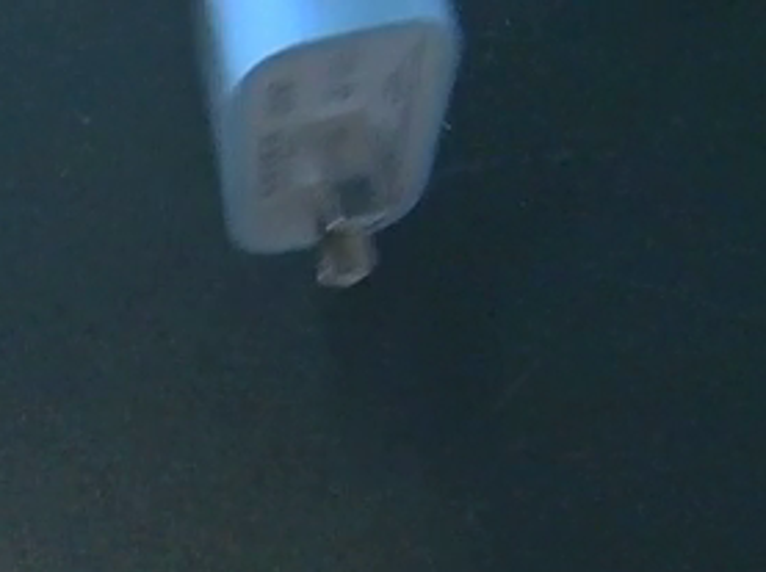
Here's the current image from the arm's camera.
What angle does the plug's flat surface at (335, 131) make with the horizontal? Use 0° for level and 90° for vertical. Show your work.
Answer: Normal (right, down, forward): [0.27, 0.73, -0.62]
Up: [0.18, -0.64, -0.75]
Result: 87 deg.
